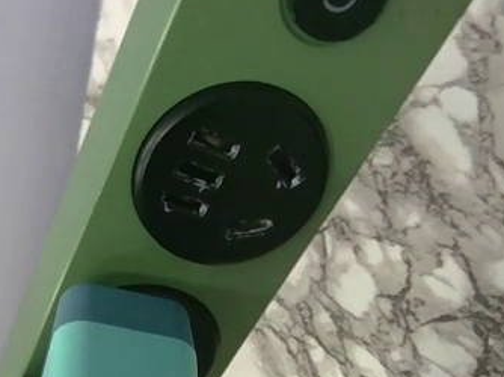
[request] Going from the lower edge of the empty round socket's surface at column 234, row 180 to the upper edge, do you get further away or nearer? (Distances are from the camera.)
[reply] Nearer.
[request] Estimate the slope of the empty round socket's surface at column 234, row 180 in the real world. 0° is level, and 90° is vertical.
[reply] 65 deg.
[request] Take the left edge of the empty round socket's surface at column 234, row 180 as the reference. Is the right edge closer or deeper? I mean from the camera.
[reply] Deeper.
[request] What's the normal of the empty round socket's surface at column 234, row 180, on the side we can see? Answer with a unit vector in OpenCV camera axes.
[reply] [0.15, 0.42, -0.89]
